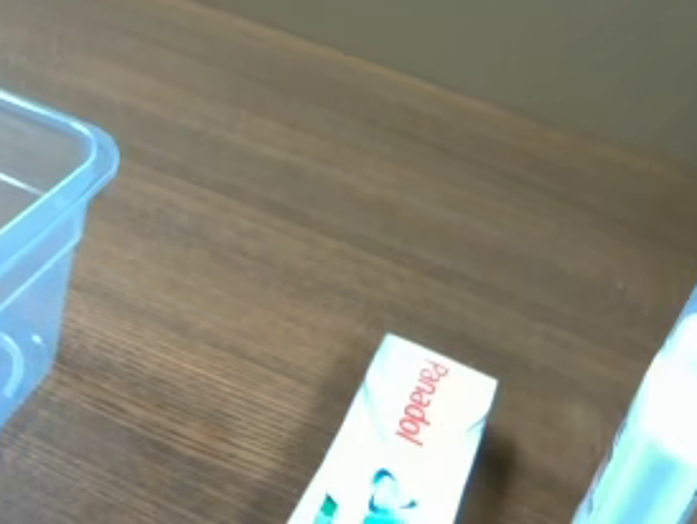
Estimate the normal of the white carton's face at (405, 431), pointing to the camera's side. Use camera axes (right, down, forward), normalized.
x=0.23, y=-0.79, z=-0.57
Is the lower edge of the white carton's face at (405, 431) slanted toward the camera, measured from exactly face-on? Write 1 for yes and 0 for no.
1
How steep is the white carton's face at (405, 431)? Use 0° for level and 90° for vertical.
3 degrees.
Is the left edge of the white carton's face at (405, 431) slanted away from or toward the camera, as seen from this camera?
Toward the camera.
